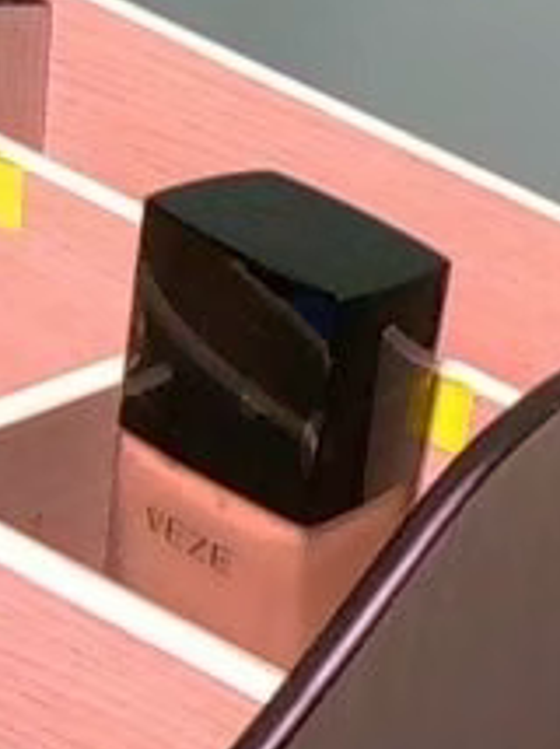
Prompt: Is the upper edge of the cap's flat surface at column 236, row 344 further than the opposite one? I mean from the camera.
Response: nope

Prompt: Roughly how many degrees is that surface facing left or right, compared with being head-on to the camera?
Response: left by 43 degrees

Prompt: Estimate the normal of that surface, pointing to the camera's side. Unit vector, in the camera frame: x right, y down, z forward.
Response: [-0.63, 0.30, -0.71]

